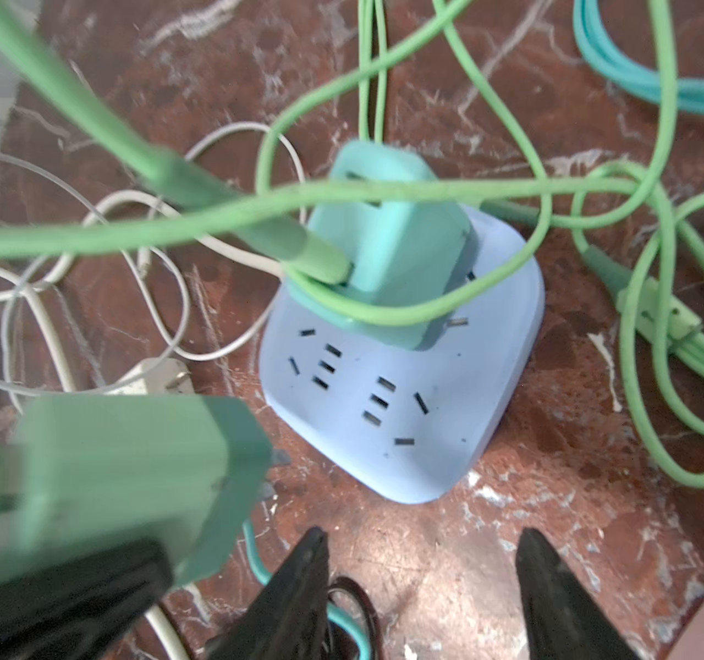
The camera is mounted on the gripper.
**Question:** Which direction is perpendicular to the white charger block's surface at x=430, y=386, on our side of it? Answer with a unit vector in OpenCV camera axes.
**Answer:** x=-0.53, y=-0.08, z=-0.84

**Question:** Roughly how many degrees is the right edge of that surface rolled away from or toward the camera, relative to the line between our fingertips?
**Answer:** toward by 23°

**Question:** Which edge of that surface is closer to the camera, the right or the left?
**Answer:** right

